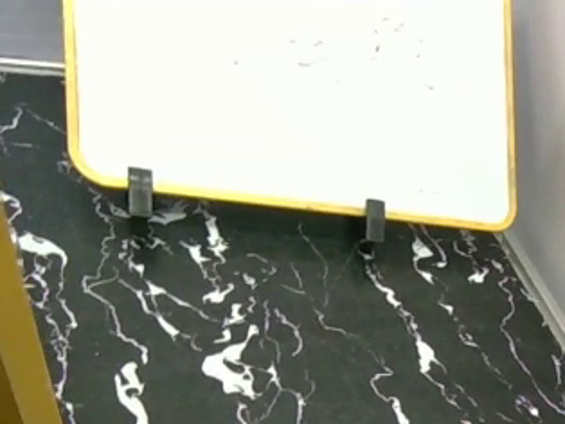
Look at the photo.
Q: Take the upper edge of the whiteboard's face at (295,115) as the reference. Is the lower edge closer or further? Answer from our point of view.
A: Closer
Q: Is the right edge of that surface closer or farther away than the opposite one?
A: Farther away
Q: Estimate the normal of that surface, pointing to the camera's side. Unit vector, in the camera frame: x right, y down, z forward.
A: (0.13, -0.28, -0.95)
